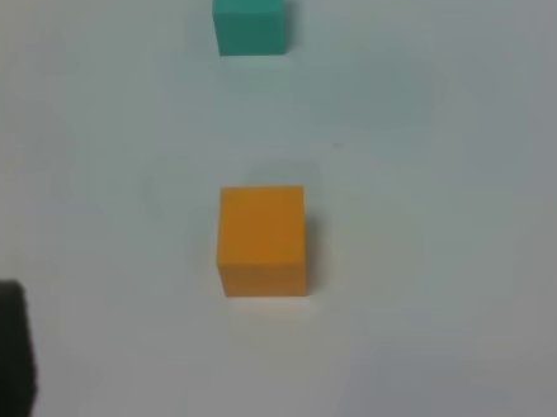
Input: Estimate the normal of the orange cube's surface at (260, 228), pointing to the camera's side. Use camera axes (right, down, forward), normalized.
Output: (-0.06, -0.48, -0.87)
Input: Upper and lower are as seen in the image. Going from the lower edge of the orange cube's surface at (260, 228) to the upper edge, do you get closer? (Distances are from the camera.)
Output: No.
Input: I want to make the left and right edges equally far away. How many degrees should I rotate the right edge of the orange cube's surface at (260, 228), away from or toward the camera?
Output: Turn it away from the camera by 5°.
